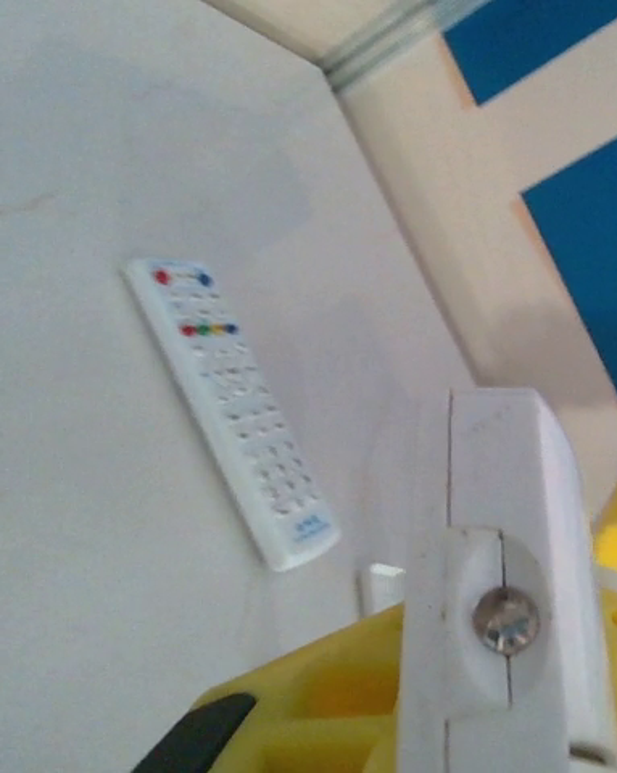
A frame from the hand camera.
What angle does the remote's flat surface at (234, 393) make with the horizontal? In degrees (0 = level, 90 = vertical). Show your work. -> Normal (right, down, forward): (0.68, -0.45, -0.58)
Up: (0.72, -0.41, -0.56)
Result: 3°
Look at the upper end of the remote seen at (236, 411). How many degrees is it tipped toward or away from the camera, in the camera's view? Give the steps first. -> Ends: upper (160, 251); lower (308, 560)
Axis, lower to upper (right, down, forward): (-0.42, -0.89, 0.19)
Result: 12° away from the camera
